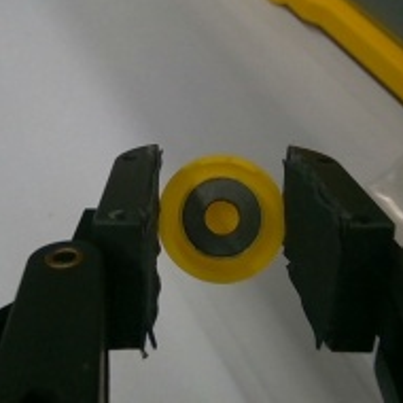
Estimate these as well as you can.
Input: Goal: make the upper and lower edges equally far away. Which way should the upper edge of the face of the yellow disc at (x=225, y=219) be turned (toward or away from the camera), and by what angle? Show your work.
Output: Normal (right, down, forward): x=0.04, y=0.09, z=-1.00
Result: Turn it 8 degrees away from the camera.
